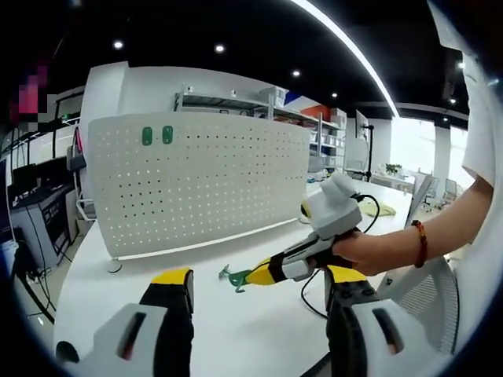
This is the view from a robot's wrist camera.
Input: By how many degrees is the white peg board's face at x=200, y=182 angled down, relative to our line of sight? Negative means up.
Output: 11
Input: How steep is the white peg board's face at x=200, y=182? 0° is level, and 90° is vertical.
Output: 90°
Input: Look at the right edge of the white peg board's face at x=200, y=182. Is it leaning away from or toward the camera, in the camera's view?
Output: away
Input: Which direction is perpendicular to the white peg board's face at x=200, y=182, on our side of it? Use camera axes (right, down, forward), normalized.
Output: x=0.53, y=0.22, z=-0.82
